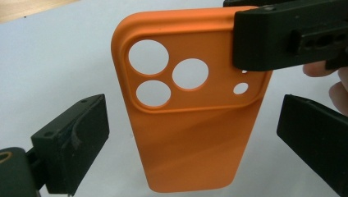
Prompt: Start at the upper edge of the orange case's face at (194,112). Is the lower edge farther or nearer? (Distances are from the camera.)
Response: Farther

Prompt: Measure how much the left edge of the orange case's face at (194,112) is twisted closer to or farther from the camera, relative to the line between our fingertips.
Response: Closer by 4°

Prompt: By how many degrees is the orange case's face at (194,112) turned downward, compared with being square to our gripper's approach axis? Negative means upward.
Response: 23

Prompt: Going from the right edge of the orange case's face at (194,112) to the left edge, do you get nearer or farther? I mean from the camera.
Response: Nearer

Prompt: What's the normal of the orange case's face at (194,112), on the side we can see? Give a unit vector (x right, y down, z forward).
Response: (0.08, 0.64, -0.76)

